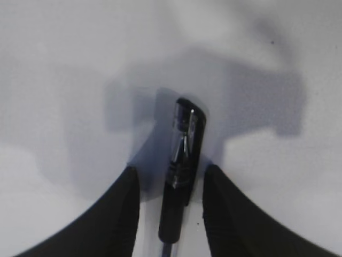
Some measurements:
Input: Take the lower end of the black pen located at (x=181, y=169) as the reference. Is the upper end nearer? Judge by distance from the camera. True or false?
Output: True.
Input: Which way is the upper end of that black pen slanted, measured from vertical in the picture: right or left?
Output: Right.
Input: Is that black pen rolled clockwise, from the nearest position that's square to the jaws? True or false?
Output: True.
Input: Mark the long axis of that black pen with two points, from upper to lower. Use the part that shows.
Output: (x=197, y=100) and (x=164, y=245)
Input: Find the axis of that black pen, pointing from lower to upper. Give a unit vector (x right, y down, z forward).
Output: (0.18, -0.91, -0.36)
